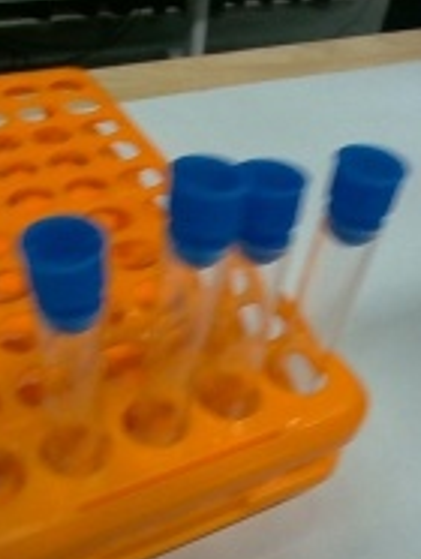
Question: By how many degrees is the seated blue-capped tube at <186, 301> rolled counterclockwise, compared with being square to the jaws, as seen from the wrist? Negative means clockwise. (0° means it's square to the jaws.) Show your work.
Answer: Ends: lower <151, 443>; upper <222, 159>
Axis, upper to lower (right, down, forward): x=-0.19, y=0.69, z=0.70
Fingers: x=-0.05, y=-0.29, z=0.96
Result: -10

